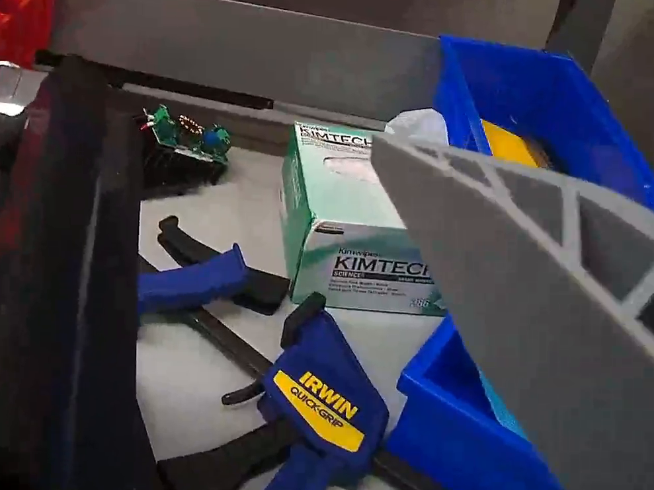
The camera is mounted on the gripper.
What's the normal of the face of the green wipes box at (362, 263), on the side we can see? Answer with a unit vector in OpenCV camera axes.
x=0.13, y=0.65, z=-0.75
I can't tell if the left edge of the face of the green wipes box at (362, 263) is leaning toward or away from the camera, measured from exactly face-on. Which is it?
toward
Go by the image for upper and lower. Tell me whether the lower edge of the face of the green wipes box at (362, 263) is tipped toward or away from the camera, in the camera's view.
away
